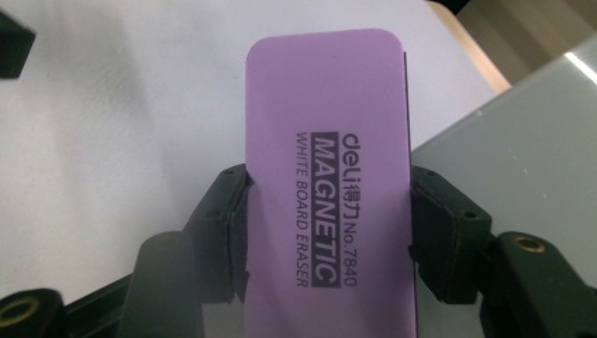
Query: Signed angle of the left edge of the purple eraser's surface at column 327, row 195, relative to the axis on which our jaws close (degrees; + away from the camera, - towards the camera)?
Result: 7
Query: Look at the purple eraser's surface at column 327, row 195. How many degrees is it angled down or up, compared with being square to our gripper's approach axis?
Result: 23° up
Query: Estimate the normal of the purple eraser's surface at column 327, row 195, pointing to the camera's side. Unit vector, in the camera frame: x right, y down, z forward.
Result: (-0.12, -0.10, -0.99)
